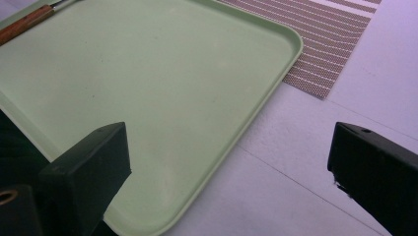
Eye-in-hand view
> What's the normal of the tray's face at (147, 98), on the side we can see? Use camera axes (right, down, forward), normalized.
x=-0.08, y=-0.50, z=-0.86
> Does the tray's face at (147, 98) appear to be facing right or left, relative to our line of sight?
Left
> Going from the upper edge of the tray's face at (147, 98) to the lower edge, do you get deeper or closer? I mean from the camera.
Closer
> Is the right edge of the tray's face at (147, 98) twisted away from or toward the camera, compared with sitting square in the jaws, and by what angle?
5° toward
